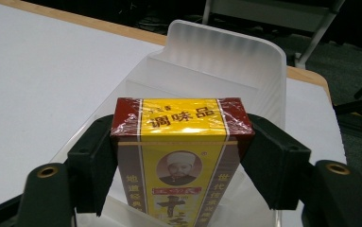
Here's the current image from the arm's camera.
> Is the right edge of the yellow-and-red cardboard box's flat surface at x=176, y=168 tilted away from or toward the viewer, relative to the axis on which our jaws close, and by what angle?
1 degree away from the viewer
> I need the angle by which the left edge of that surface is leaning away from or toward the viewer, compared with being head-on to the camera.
7 degrees toward the viewer
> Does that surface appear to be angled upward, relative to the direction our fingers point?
nope
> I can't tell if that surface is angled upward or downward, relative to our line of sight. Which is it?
downward
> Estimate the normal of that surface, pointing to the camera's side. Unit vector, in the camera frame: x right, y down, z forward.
x=0.09, y=0.66, z=-0.74
